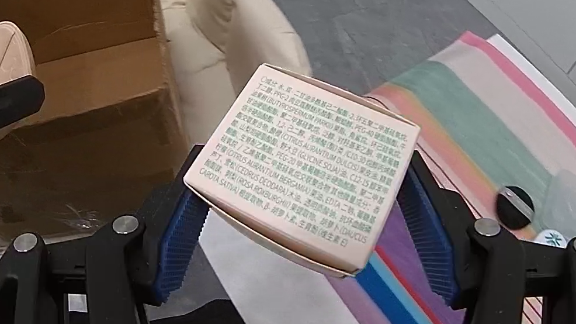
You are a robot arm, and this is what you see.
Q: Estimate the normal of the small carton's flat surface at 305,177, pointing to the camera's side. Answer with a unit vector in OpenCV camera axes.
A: [-0.08, -0.35, -0.93]
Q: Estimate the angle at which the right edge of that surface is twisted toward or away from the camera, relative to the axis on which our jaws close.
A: 3 deg toward.
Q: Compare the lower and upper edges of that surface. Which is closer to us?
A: Lower.
